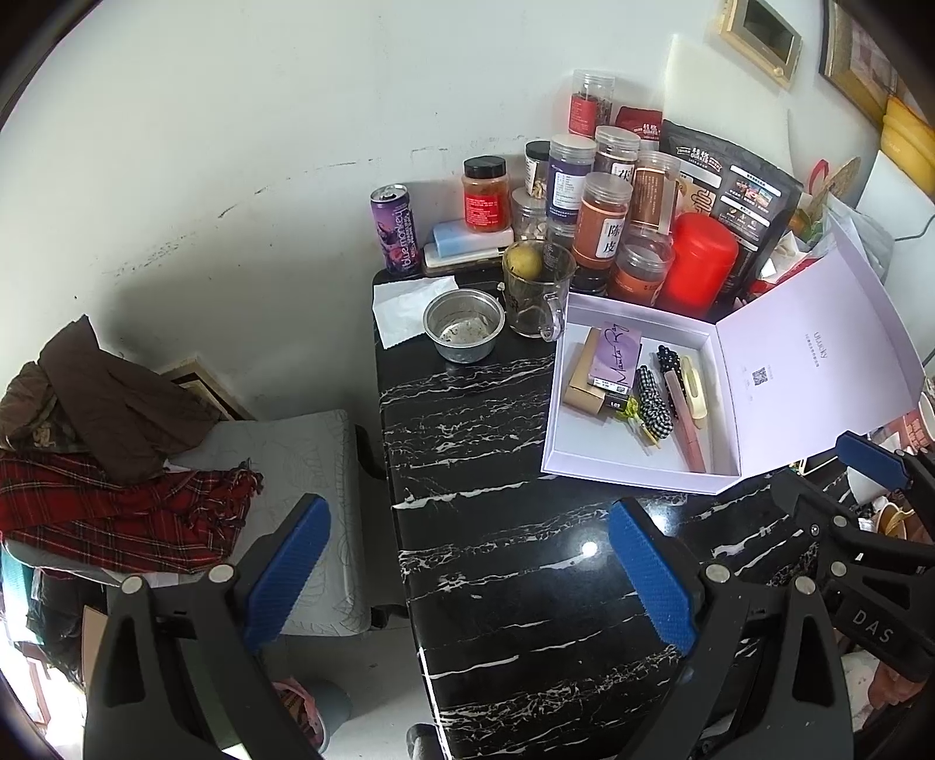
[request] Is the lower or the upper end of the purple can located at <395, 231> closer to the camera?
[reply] Upper.
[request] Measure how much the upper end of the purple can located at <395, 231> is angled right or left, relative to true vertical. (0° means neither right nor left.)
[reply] Left by 1°.
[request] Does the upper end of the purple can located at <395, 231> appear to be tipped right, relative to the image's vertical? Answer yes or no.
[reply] No.
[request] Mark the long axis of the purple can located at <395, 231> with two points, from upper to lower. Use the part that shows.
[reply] <385, 186> and <406, 275>
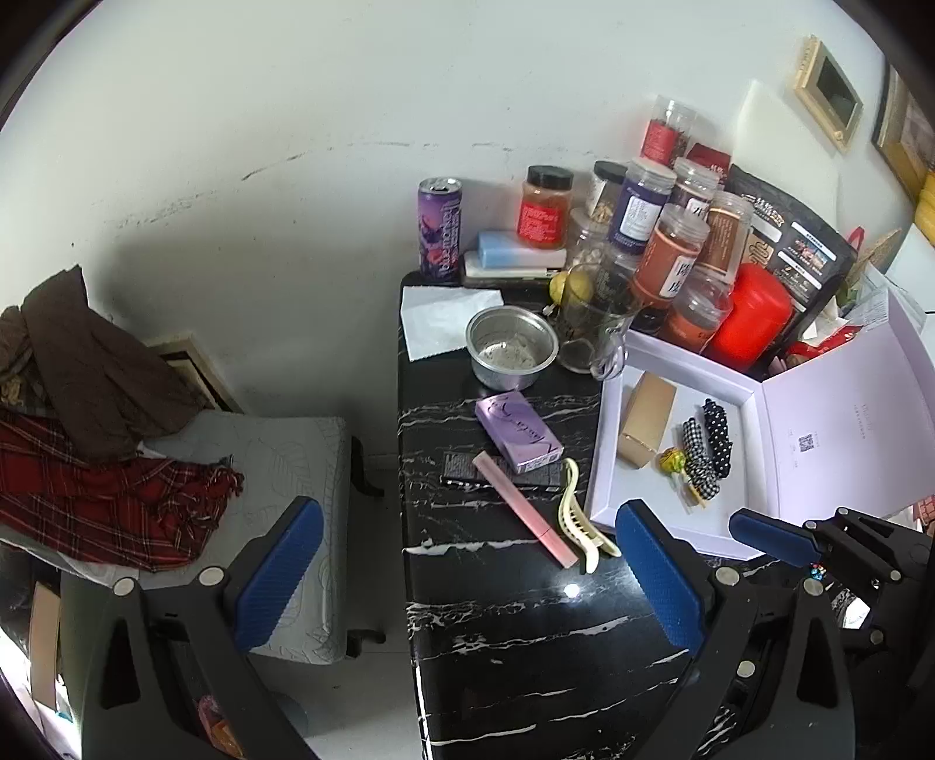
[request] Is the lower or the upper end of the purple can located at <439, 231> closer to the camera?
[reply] Upper.
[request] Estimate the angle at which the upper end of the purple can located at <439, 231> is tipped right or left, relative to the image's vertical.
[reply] Left by 1°.
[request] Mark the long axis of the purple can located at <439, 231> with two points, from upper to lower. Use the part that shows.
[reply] <439, 177> and <440, 285>
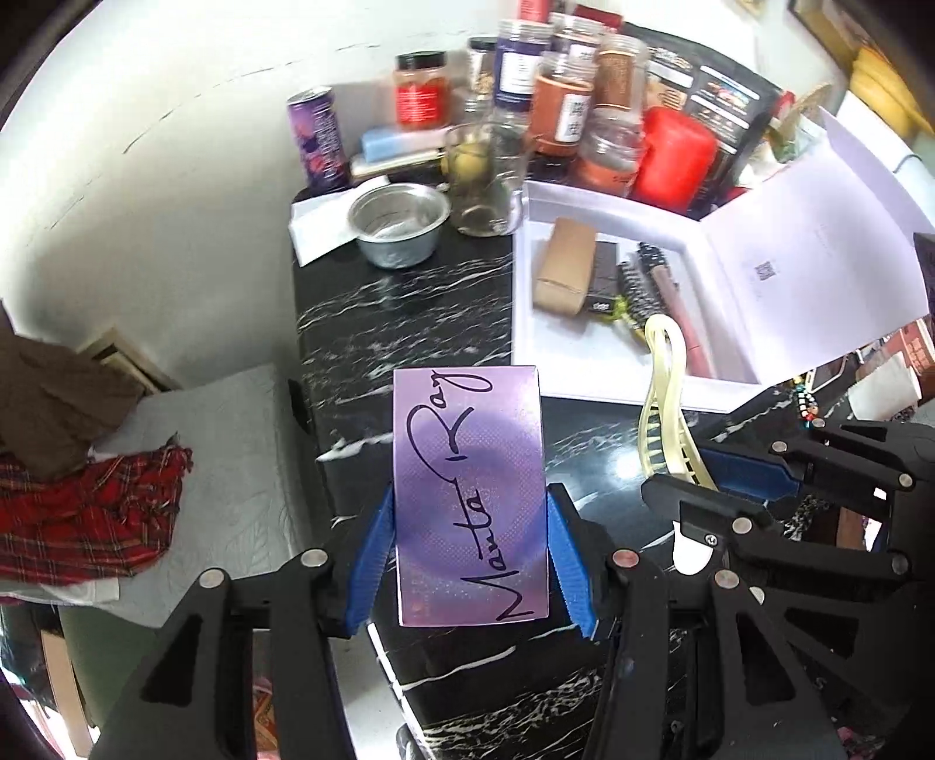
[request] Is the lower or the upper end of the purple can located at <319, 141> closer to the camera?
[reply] Upper.
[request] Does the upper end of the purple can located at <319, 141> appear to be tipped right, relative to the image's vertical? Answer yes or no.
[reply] No.
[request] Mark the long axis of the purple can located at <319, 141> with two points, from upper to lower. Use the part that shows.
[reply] <305, 90> and <334, 193>
